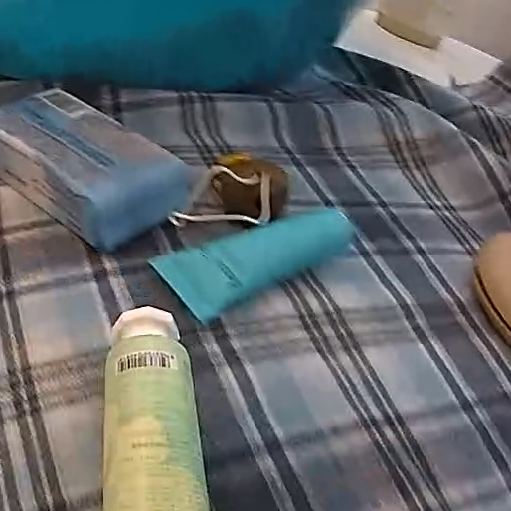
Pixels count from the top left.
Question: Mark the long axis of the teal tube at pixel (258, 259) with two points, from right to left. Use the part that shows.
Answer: (351, 221) and (166, 299)

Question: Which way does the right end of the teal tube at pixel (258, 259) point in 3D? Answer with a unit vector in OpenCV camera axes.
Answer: (0.77, -0.33, 0.54)

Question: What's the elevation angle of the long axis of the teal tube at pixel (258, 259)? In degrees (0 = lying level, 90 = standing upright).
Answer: 7°

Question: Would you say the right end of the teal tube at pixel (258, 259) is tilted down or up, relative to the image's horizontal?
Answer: up

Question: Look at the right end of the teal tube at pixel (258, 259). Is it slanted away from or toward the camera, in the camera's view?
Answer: away

